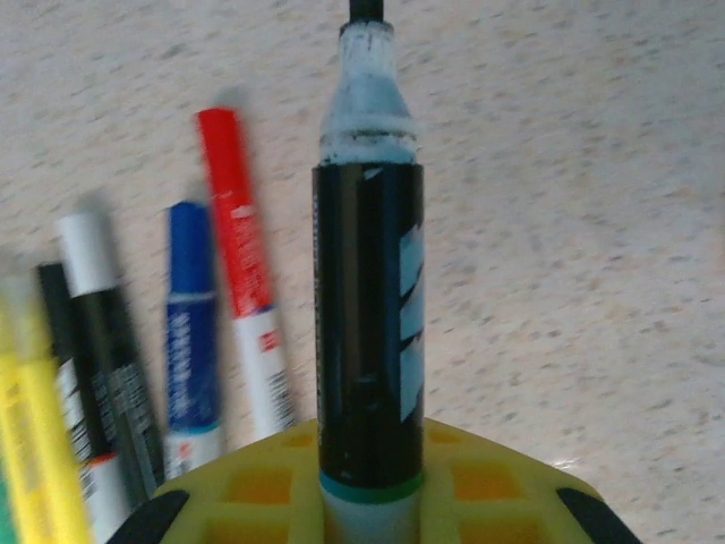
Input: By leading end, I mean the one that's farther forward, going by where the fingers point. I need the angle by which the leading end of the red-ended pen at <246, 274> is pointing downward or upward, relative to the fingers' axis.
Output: 65 degrees up.
